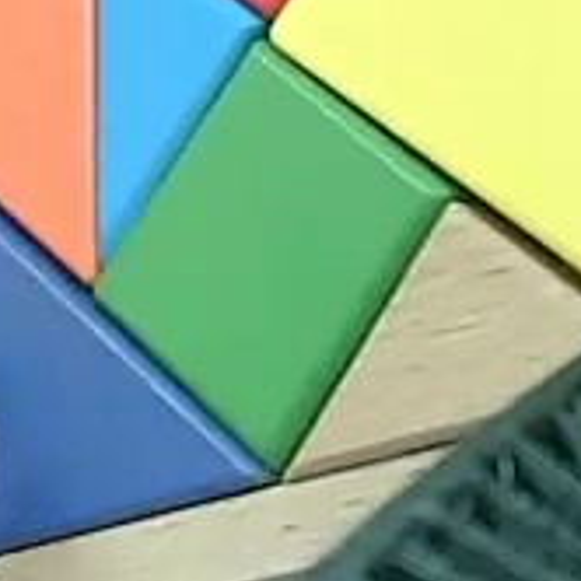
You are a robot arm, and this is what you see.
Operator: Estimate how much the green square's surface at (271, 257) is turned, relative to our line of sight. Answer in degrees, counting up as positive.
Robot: 11
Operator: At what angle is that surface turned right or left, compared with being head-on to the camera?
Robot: 43° left.
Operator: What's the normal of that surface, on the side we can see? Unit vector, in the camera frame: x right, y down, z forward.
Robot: [-0.67, -0.12, -0.73]
